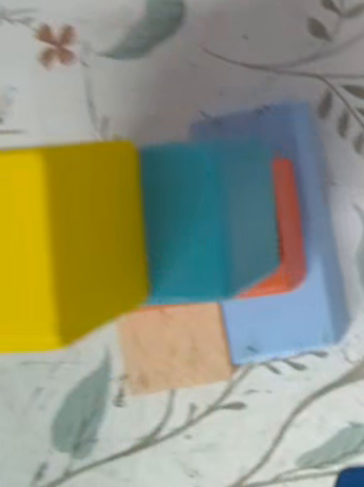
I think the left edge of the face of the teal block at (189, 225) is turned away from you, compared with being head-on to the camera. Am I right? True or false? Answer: True
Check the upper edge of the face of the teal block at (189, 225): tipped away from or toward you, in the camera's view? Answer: Toward
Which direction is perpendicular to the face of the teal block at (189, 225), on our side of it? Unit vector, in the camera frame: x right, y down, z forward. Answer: (-0.41, 0.16, -0.90)
